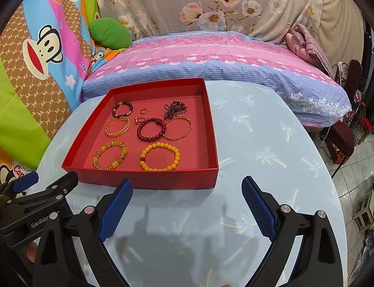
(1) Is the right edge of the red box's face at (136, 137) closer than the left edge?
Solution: yes
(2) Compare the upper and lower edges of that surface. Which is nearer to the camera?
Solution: lower
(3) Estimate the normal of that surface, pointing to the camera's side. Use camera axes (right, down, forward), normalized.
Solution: (-0.08, -0.66, -0.75)
